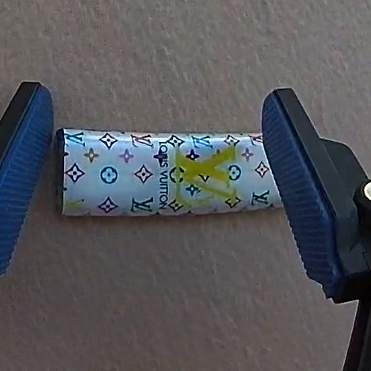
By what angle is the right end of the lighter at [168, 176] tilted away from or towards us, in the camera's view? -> Away by 22°
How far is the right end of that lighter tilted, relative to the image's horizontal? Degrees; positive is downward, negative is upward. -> 0
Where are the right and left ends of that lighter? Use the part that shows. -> [281, 173] and [56, 172]
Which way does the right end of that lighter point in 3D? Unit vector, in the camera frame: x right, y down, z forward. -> x=0.92, y=-0.01, z=0.39
